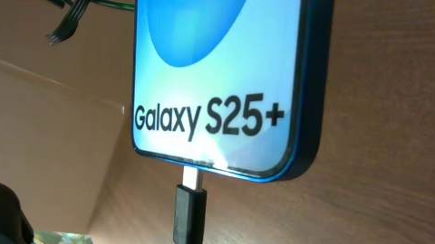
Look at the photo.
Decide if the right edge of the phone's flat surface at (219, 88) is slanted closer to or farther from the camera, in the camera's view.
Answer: Closer to the camera.
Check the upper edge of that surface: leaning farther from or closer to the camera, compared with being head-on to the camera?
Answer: Farther from the camera.
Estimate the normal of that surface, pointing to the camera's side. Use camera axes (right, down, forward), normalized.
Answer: (-0.70, -0.08, -0.71)
